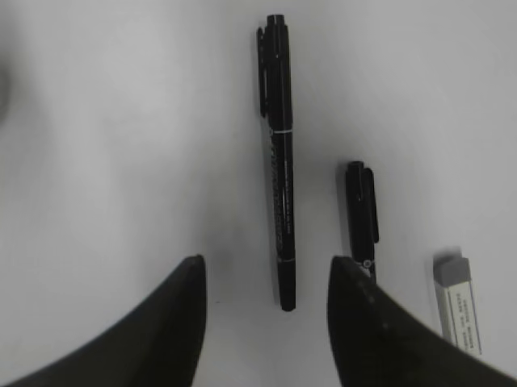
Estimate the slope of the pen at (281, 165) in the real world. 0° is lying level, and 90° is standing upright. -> 0 degrees
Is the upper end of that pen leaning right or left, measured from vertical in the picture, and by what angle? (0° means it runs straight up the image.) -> 3 degrees left
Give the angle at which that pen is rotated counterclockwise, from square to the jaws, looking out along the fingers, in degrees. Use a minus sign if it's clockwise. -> 5
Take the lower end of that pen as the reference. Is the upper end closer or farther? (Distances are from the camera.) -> Closer
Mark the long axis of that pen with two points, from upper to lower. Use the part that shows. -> (272, 15) and (290, 310)
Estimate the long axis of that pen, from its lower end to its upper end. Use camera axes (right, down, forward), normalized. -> [-0.07, -0.96, -0.25]
